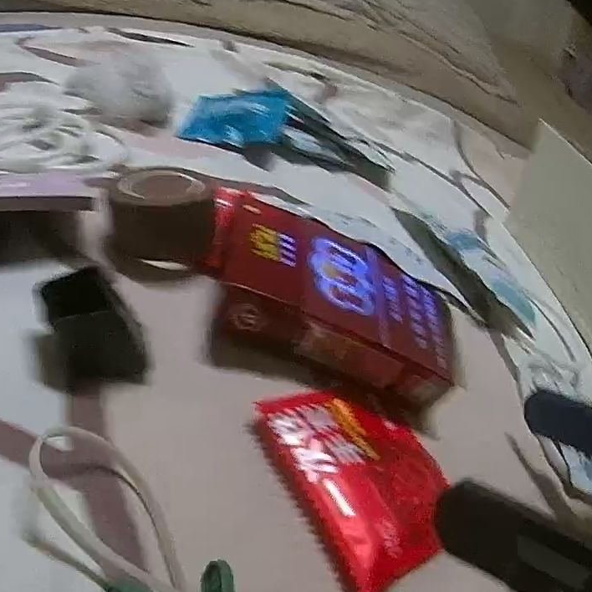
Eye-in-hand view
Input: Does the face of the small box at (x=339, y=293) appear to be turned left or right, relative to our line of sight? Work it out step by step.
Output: Normal (right, down, forward): [0.40, -0.66, -0.64]
Result: Right
